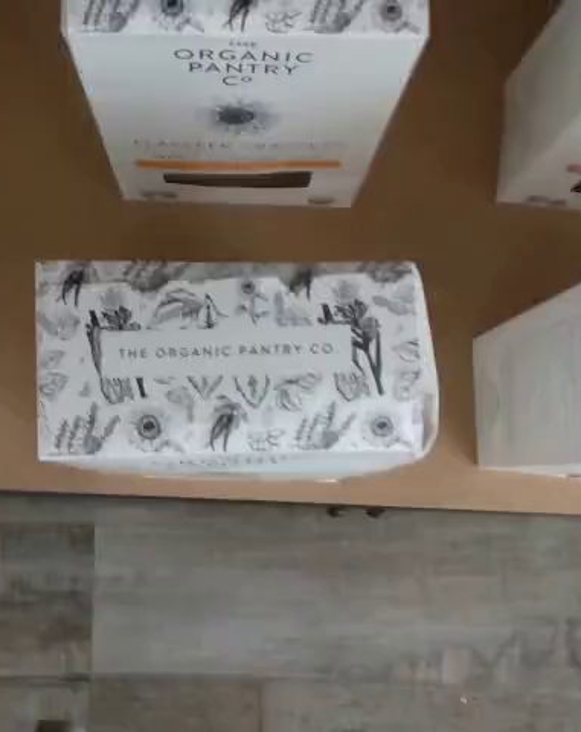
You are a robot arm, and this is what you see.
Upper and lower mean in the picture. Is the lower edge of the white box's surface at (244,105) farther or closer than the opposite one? Farther.
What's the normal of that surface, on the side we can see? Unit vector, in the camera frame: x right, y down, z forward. (-0.01, 0.99, -0.15)
